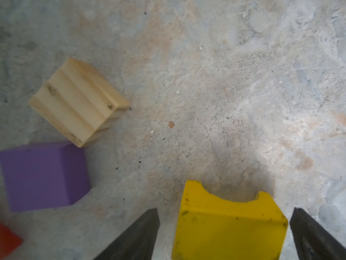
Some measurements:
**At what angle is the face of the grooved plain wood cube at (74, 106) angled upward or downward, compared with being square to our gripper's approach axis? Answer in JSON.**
{"direction": "up", "degrees": 19}

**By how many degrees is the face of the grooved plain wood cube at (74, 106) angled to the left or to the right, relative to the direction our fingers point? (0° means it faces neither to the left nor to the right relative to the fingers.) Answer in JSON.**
{"direction": "right", "degrees": 7}

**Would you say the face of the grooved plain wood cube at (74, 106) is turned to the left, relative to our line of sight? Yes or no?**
Yes.

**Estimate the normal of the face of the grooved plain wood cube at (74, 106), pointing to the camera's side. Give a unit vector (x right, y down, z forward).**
(-0.18, 0.17, -0.97)

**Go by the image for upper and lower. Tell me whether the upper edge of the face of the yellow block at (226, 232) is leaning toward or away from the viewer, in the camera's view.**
Toward.

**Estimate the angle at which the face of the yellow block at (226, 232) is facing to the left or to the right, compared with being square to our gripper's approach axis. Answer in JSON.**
{"direction": "right", "degrees": 7}

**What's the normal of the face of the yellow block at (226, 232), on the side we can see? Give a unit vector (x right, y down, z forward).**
(-0.18, 0.19, -0.97)

